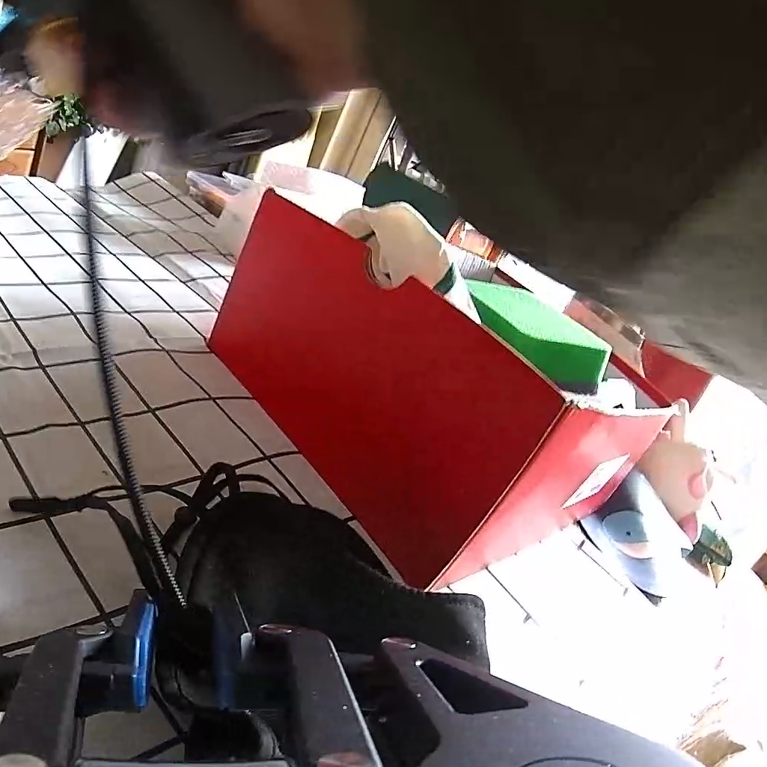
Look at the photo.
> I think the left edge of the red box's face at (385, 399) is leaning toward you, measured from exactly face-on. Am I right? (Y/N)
N
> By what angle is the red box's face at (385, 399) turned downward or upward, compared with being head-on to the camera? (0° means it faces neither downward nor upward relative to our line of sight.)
0°.
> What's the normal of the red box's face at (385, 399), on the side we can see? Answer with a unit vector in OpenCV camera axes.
x=-0.62, y=-0.02, z=-0.78
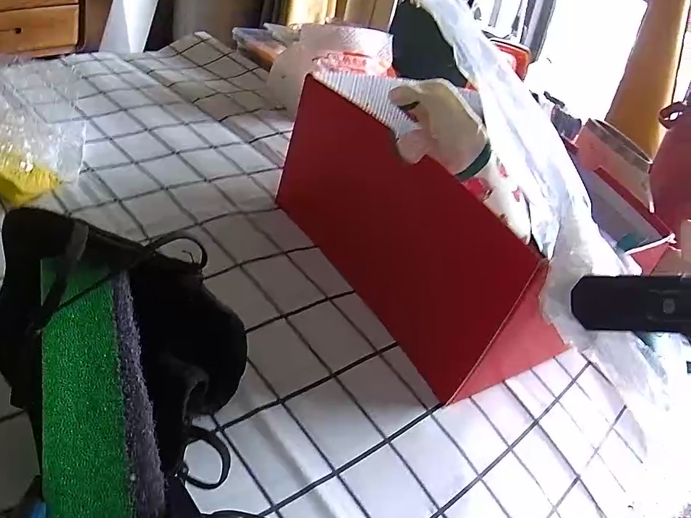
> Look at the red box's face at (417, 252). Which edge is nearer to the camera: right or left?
Right.
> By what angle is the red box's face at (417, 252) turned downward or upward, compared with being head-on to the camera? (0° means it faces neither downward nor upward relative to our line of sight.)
8° down.
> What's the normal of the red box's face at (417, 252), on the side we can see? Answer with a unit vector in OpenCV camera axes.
x=-0.76, y=0.12, z=-0.64
